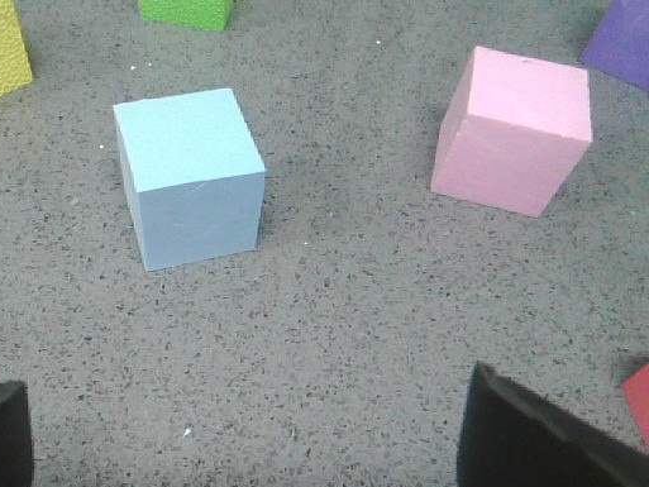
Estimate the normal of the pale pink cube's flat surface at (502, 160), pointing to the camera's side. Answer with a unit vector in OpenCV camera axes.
x=-0.22, y=0.74, z=-0.63
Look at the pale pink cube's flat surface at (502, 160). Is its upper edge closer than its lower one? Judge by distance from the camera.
Yes
